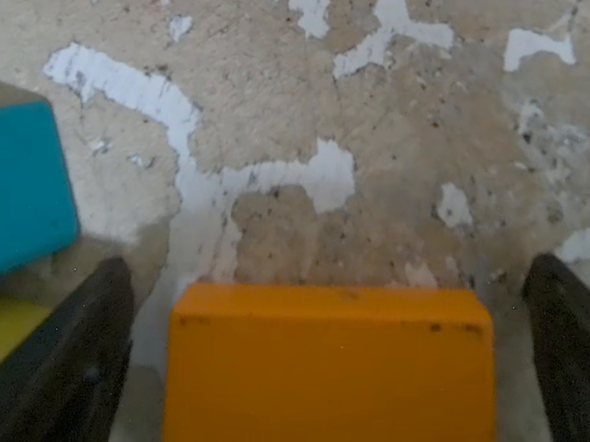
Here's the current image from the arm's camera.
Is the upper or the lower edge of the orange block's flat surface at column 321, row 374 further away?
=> The lower edge
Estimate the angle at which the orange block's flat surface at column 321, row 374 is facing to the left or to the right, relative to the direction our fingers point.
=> To the left by 1 degree
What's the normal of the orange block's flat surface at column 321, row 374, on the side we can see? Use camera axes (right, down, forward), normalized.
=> x=-0.07, y=0.19, z=-0.98
